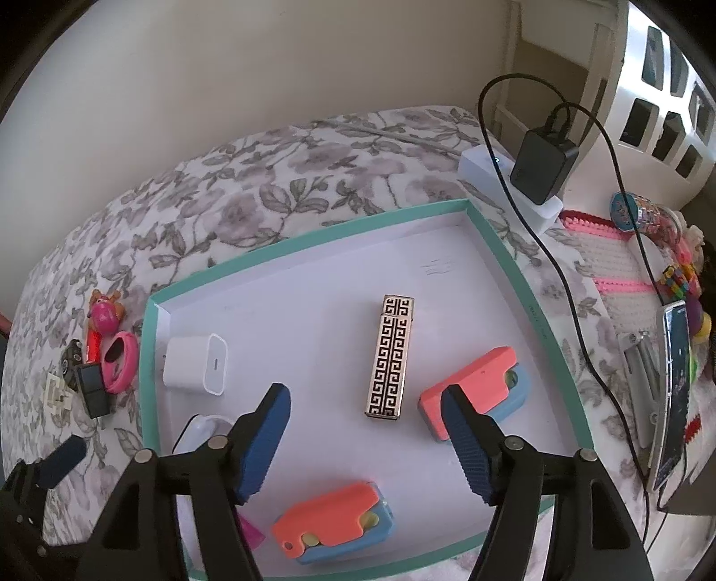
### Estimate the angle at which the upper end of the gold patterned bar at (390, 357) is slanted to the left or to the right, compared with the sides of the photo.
6 deg right

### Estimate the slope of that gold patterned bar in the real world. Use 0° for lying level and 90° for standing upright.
1 deg

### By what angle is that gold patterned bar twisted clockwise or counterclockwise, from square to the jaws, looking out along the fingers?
10 deg CW

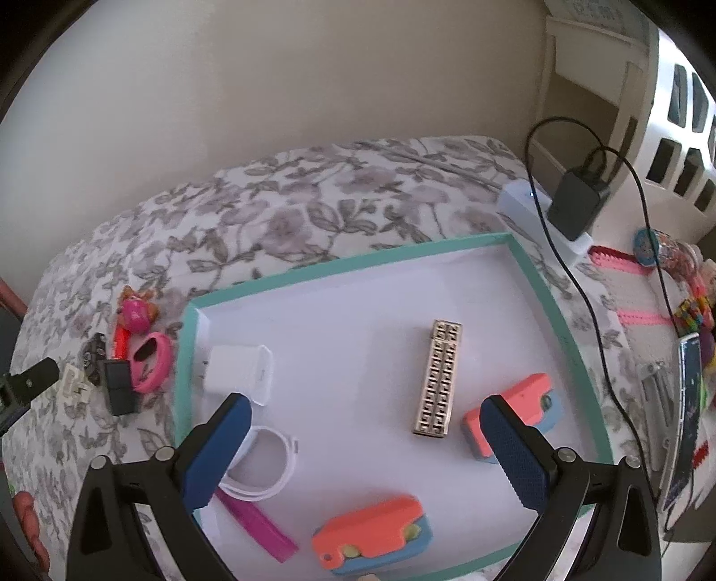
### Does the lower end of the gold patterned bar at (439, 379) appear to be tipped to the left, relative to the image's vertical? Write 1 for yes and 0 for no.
1

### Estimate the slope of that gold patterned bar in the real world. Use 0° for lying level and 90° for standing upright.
1 deg

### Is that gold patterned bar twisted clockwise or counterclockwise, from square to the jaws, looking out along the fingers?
CW

